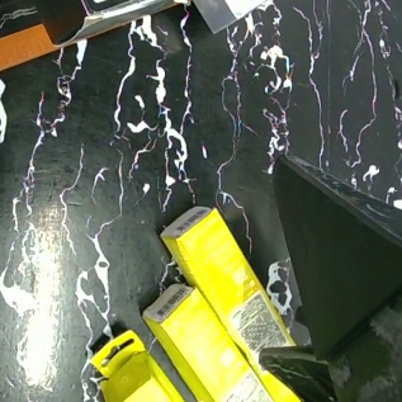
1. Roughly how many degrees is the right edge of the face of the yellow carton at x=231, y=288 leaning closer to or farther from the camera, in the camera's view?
33° farther from the camera.
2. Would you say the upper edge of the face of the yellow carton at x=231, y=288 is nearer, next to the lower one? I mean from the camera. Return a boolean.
True
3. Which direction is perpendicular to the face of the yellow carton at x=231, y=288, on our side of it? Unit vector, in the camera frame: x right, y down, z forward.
[0.48, 0.08, -0.87]
